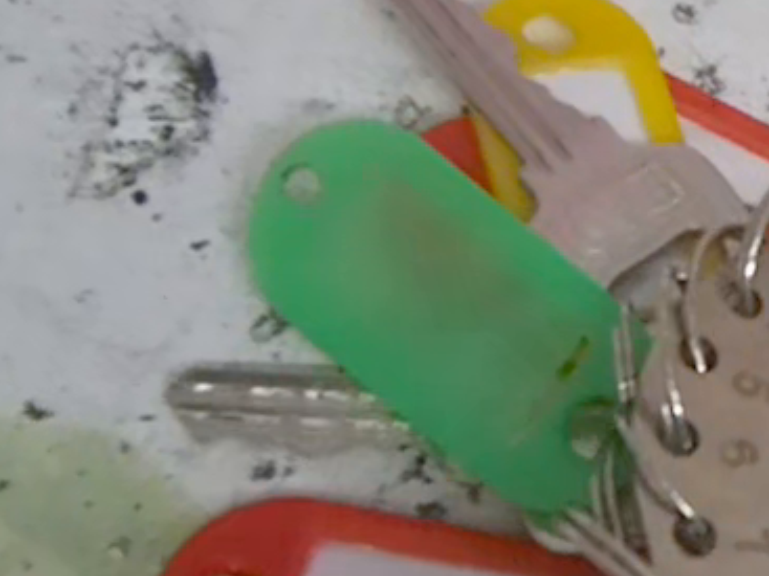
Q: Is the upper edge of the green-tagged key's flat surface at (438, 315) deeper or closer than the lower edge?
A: Deeper.
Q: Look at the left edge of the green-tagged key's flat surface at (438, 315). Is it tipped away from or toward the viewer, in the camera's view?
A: Away.
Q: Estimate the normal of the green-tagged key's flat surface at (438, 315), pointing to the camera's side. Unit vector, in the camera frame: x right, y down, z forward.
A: x=-0.18, y=-0.28, z=-0.94
